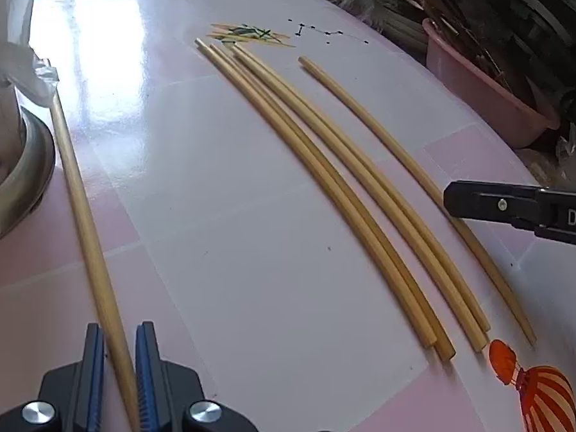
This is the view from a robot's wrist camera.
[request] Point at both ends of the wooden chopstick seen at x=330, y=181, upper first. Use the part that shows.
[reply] x=197, y=38 and x=435, y=343
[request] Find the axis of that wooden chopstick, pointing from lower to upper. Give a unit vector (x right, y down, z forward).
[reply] [-0.51, -0.74, 0.44]
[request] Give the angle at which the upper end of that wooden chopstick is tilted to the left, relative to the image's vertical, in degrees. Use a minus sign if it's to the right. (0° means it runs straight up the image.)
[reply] 38
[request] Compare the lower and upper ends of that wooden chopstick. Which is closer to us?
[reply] the lower end
